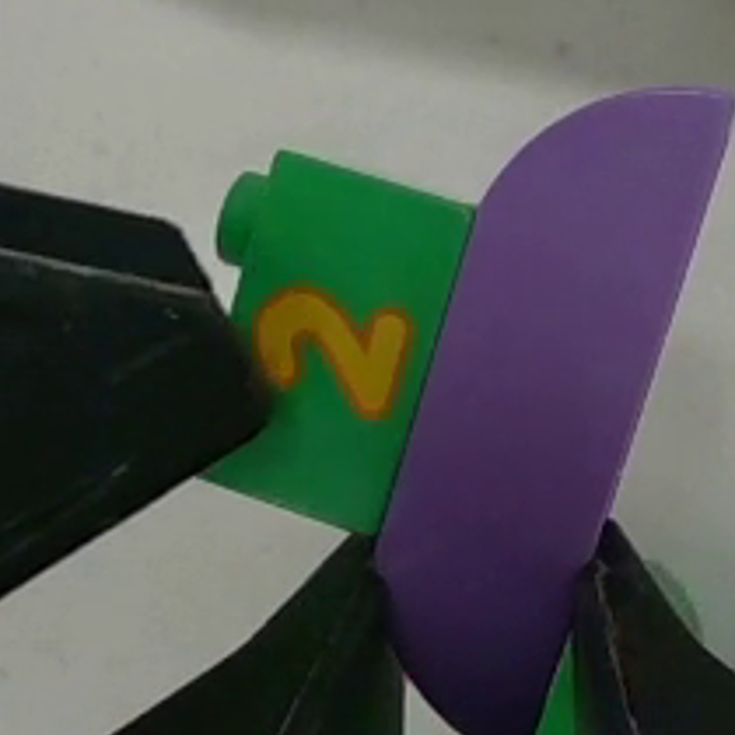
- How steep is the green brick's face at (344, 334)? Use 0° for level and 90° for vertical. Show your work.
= Normal (right, down, forward): (-0.23, 0.07, -0.97)
Up: (-0.46, -0.10, -0.88)
Result: 17 deg
